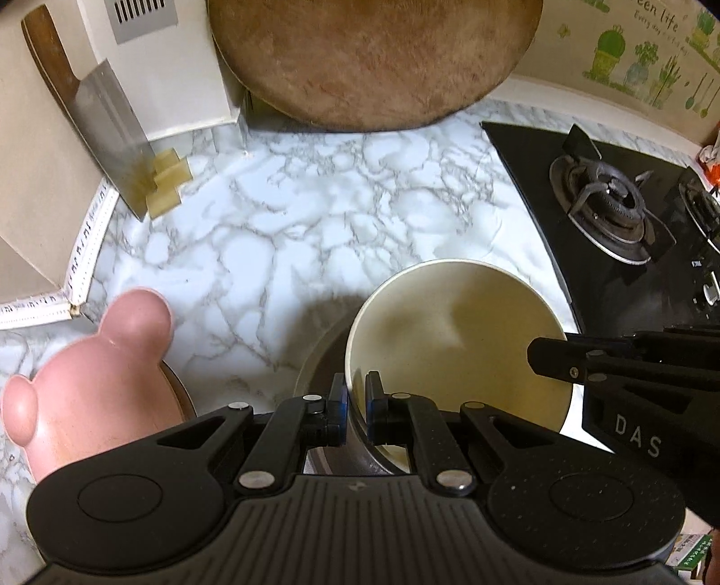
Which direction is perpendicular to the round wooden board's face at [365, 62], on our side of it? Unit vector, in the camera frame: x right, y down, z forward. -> x=0.19, y=0.89, z=-0.42
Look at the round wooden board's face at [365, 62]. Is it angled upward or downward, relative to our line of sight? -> Down.
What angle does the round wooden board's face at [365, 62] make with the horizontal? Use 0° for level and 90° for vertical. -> 87 deg.
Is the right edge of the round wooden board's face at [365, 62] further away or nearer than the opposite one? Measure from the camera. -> Further away.
